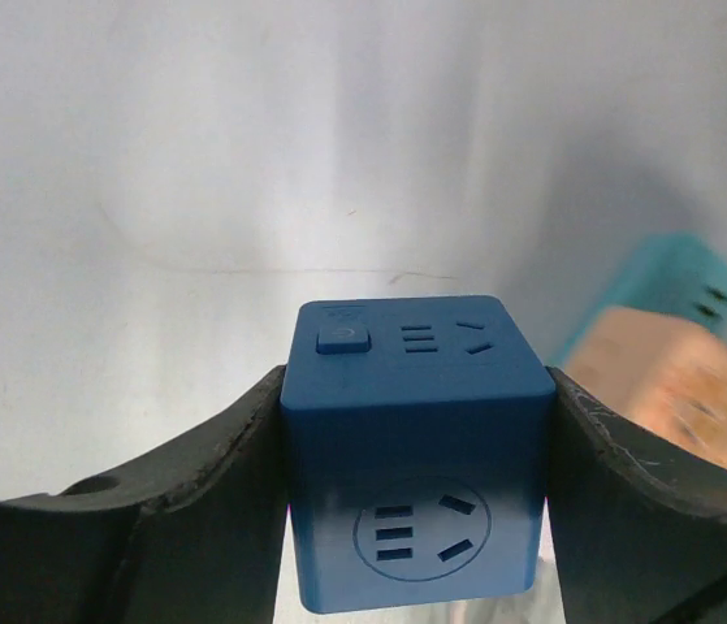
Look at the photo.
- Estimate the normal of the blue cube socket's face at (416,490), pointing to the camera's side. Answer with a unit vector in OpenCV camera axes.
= x=0.02, y=0.29, z=-0.96
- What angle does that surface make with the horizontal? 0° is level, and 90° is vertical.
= 12°
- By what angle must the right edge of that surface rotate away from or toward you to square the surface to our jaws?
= turn it 8° toward me
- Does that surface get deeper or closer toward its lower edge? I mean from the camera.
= deeper
